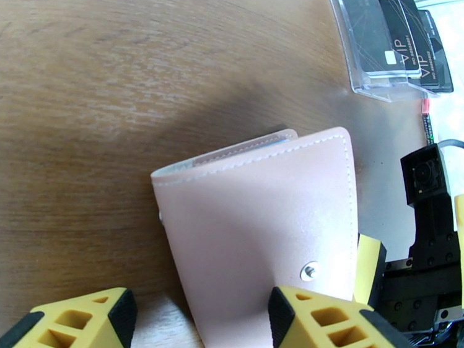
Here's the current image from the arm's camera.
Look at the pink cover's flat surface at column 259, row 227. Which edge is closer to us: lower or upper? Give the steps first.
Normal (right, down, forward): (0.19, 0.15, -0.97)
Result: the upper edge
